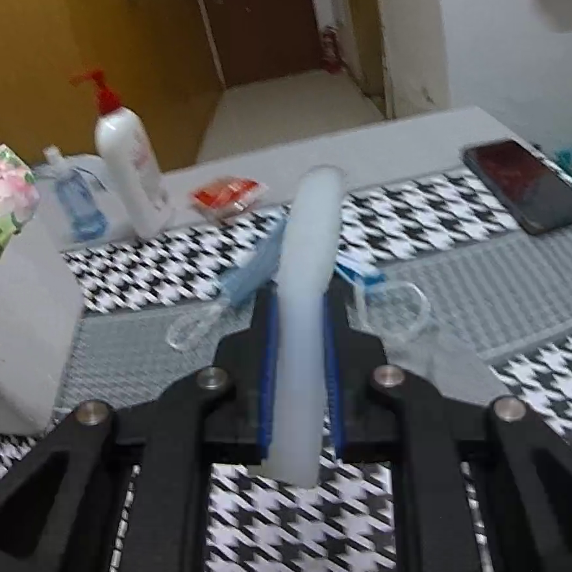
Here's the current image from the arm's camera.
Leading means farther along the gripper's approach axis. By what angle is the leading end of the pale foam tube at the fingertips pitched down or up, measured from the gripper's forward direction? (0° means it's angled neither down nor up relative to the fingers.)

44° up

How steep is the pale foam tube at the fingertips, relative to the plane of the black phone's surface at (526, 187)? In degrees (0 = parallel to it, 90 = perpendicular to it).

25°

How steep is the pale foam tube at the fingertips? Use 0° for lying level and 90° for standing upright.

26°

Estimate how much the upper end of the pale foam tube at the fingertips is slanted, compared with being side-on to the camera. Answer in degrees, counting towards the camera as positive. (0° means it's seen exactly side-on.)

-14

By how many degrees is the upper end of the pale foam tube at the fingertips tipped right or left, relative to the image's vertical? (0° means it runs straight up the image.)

4° right

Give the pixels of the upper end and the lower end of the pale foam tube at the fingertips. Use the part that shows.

(313, 165) and (293, 486)

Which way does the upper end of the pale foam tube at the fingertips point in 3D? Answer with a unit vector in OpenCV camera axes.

[0.08, -0.95, 0.31]

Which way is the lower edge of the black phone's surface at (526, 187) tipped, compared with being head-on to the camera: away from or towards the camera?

Towards

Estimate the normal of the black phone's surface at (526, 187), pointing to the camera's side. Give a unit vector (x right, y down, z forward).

[-0.24, -0.69, -0.68]

